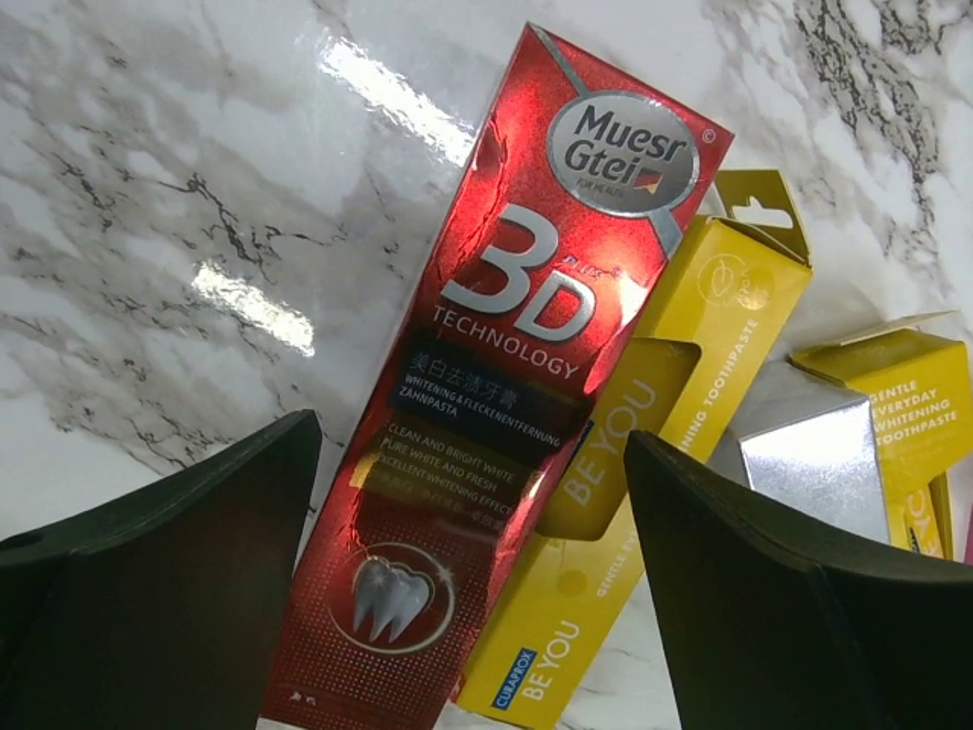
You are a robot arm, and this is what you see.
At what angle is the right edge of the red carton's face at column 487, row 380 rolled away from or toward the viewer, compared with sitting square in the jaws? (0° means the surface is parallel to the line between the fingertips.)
4 degrees away from the viewer
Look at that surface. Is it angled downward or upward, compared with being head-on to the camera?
downward
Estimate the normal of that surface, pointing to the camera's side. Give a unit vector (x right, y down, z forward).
x=0.06, y=0.22, z=-0.97
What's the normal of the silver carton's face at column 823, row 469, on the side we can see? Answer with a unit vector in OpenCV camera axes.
x=0.04, y=0.21, z=-0.98
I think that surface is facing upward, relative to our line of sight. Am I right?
no
